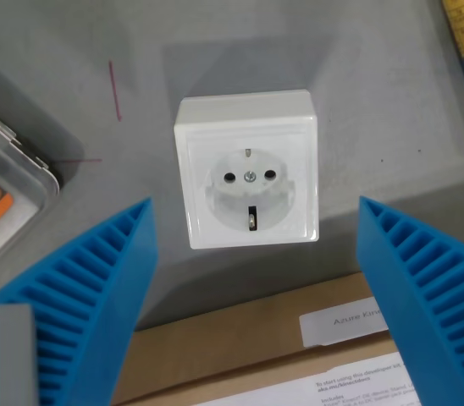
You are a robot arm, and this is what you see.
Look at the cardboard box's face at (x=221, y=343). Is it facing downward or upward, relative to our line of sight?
Up.
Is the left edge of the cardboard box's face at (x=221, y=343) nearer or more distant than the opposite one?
More distant.
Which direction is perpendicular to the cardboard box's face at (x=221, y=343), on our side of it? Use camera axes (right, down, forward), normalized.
x=-0.32, y=-0.89, z=-0.33
